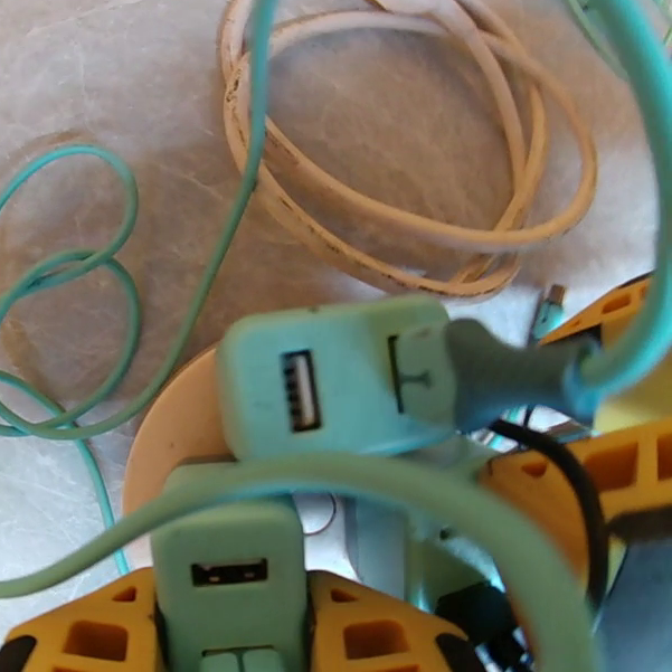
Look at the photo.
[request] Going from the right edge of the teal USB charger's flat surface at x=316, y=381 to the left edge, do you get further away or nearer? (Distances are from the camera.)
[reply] nearer
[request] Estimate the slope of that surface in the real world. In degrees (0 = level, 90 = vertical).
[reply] 9 degrees
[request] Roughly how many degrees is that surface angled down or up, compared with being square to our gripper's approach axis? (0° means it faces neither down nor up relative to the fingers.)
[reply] 29 degrees up
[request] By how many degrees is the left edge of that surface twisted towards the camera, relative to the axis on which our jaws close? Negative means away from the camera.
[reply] -1
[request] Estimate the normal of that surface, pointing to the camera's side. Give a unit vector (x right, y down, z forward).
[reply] [0.21, -0.06, -0.98]
